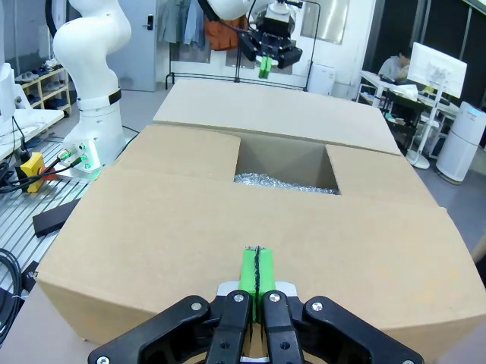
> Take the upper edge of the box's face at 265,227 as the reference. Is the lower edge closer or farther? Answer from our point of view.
Closer.
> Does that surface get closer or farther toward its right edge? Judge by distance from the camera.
Farther.
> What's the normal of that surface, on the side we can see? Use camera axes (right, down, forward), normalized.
x=0.10, y=-0.83, z=-0.54
